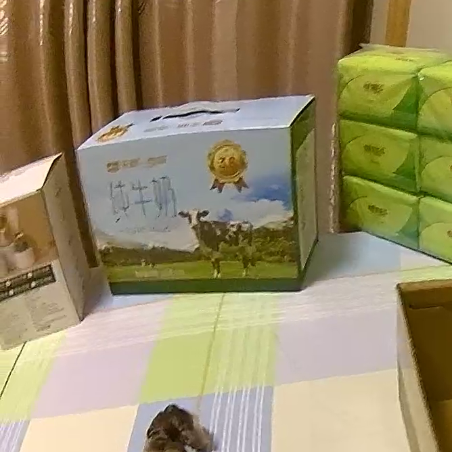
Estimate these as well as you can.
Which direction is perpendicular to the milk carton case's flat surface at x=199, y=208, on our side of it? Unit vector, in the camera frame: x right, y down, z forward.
x=-0.30, y=0.44, z=-0.84

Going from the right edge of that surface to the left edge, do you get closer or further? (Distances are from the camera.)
further

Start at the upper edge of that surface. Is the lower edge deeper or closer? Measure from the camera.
deeper

